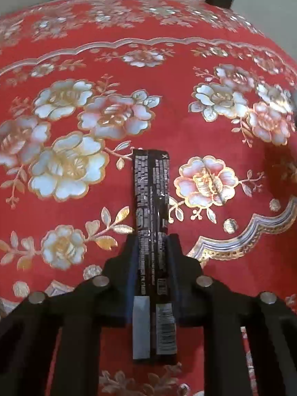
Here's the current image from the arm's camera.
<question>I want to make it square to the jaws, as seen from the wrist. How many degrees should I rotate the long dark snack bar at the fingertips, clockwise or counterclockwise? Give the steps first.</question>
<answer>Ends: upper (151, 150); lower (154, 363)
Axis, lower to upper (right, down, forward): (-0.01, -0.93, 0.38)
Fingers: (0.00, -0.32, 0.95)
Result: turn it clockwise by 1°</answer>
